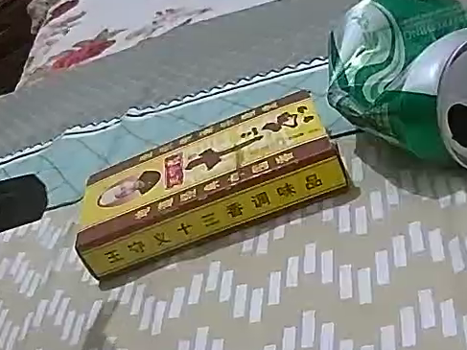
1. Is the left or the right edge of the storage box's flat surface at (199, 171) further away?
The left edge.
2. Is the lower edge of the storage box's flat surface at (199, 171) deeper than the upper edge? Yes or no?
No.
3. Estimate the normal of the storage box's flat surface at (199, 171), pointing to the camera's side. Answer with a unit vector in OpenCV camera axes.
(-0.37, -0.75, -0.54)
